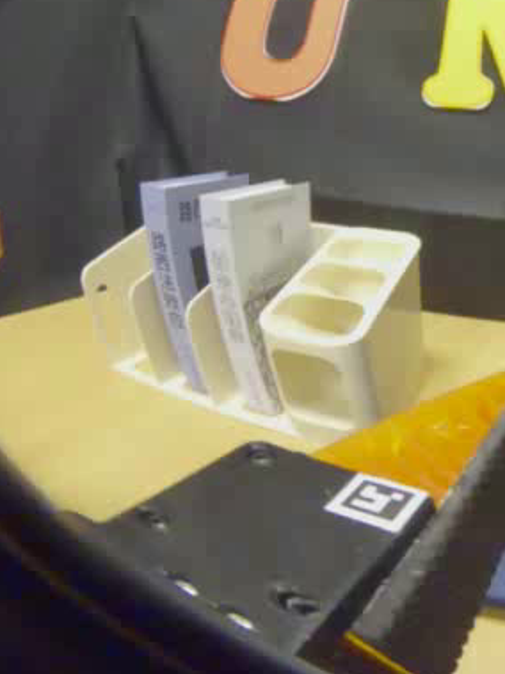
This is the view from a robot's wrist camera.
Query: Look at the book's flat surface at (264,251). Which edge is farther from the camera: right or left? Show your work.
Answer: Normal (right, down, forward): x=0.87, y=0.10, z=-0.47
Result: right
